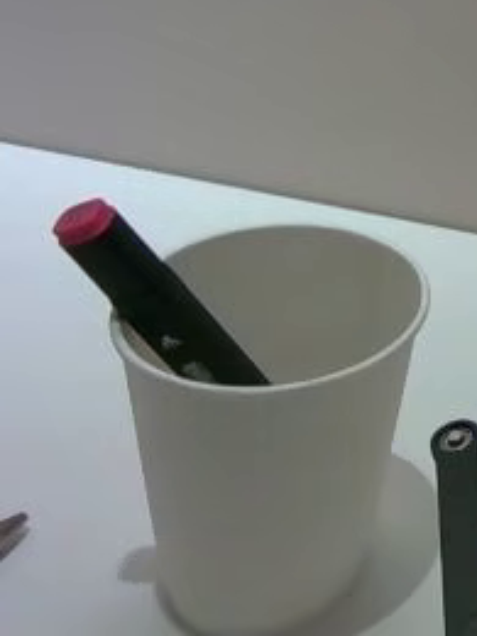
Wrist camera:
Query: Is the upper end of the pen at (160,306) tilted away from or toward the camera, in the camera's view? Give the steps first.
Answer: Ends: upper (67,211); lower (248,397)
Axis, lower to upper (right, down, forward): x=-0.58, y=-0.68, z=-0.45
Result: toward
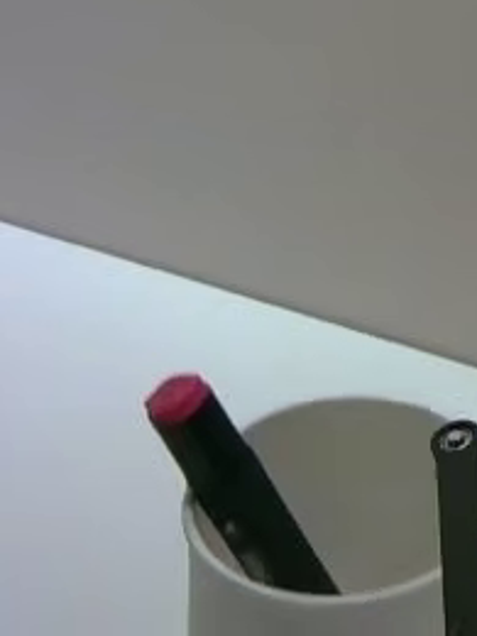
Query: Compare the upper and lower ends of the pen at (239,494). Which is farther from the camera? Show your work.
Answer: Ends: upper (163,381); lower (317,609)
Axis, lower to upper (right, down, forward): x=-0.48, y=-0.80, z=-0.36
Result: lower
